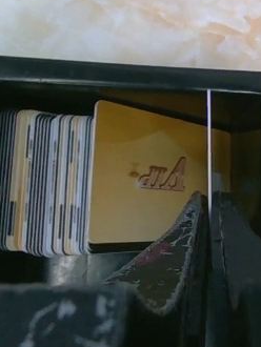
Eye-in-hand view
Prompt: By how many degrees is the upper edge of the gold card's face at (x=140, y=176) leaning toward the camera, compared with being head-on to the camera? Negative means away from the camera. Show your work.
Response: Normal (right, down, forward): [0.47, -0.04, -0.88]
Result: -2

